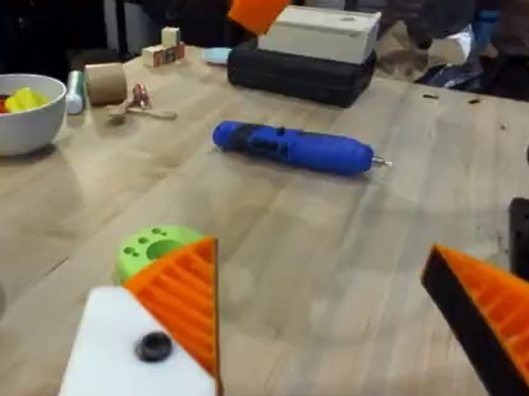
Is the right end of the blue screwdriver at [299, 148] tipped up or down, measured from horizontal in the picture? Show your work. Ends: right [390, 165]; left [213, 131]
Result: down
